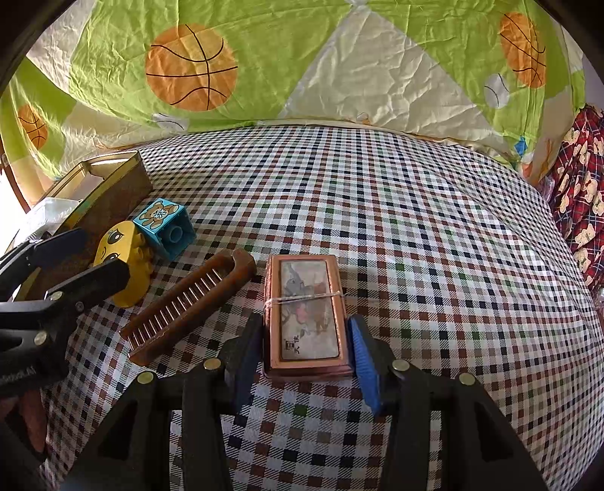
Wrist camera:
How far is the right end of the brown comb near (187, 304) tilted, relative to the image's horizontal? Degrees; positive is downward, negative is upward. -39
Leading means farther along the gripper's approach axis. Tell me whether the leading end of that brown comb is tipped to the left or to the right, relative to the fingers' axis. To the right
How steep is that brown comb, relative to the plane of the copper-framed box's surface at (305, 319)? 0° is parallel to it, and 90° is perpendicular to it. 1 deg
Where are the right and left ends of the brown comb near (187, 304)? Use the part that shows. (251, 254) and (126, 355)
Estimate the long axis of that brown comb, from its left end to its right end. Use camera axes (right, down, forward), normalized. [0.68, -0.54, 0.50]
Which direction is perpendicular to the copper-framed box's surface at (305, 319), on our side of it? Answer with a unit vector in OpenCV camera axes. [0.01, -0.69, -0.72]
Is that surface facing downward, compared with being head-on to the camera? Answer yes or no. No
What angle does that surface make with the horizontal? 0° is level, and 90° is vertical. 2 deg
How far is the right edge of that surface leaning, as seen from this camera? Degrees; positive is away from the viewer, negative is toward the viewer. 1
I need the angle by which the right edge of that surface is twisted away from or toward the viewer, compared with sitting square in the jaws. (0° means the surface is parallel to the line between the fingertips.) 1 deg away from the viewer
